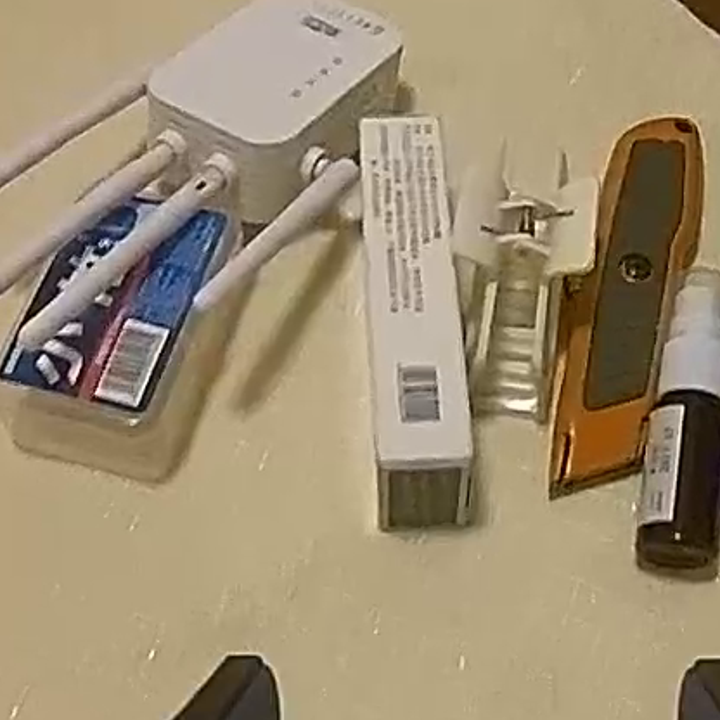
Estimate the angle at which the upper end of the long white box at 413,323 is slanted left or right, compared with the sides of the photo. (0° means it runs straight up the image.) Left by 4°
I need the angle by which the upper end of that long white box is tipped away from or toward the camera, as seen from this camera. Away by 34°
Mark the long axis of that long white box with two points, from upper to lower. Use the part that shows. 400,116 and 427,530
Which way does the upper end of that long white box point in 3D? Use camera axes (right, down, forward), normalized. [-0.03, -0.85, 0.53]
